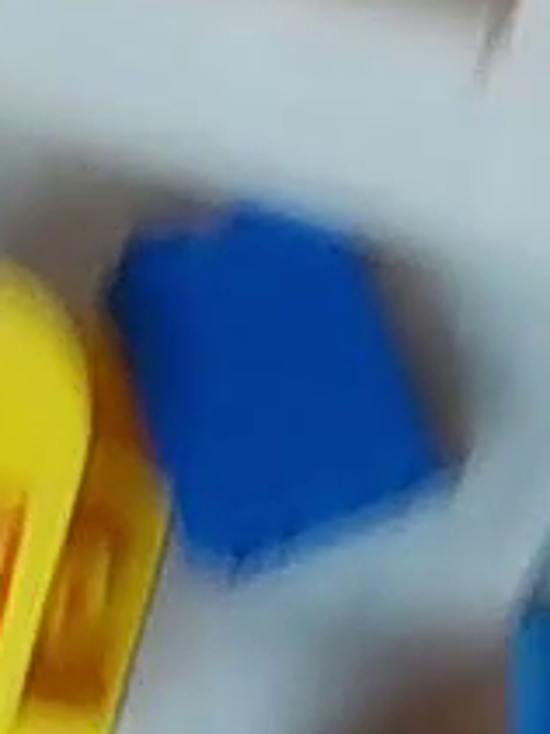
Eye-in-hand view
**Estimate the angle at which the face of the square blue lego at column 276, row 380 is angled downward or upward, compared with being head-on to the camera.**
up by 12 deg

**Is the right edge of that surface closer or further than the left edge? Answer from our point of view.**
closer

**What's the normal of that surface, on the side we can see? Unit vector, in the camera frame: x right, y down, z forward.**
[-0.31, -0.20, -0.93]

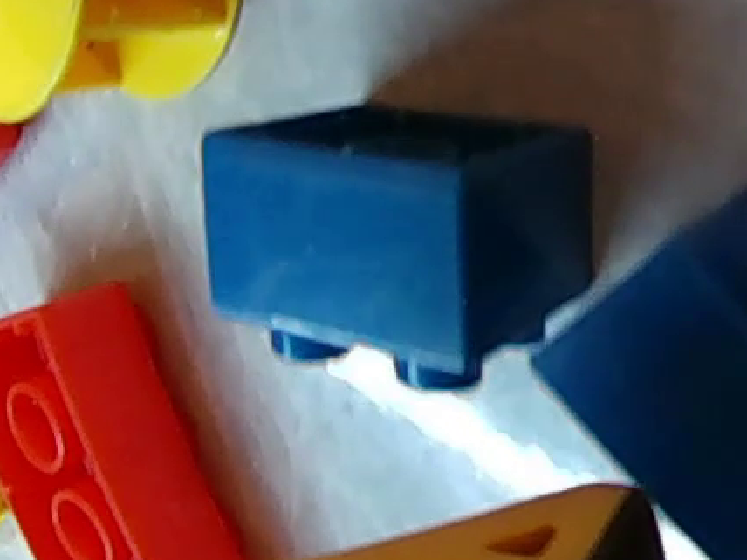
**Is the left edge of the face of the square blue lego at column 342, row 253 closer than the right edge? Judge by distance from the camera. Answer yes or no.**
no

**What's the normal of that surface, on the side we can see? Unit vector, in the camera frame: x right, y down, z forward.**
[-0.53, 0.23, -0.82]

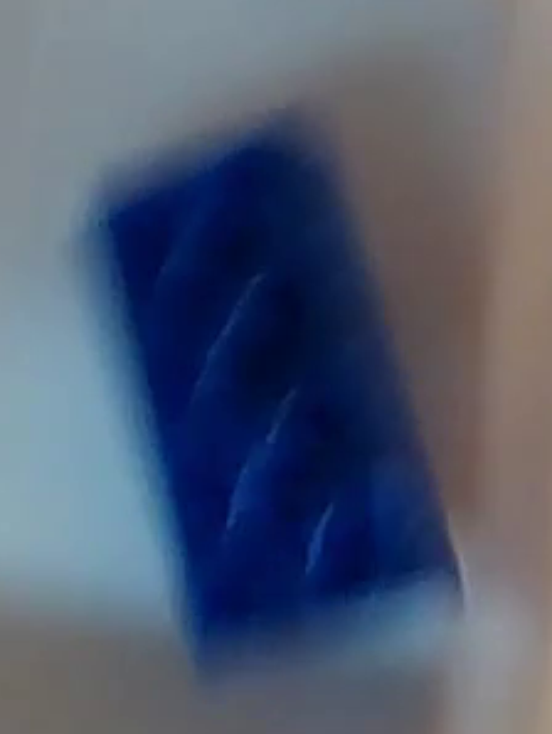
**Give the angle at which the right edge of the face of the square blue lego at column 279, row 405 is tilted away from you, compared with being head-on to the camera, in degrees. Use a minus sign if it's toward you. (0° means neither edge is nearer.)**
0

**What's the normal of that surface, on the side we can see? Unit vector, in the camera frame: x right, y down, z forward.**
[0.00, -0.20, -0.98]

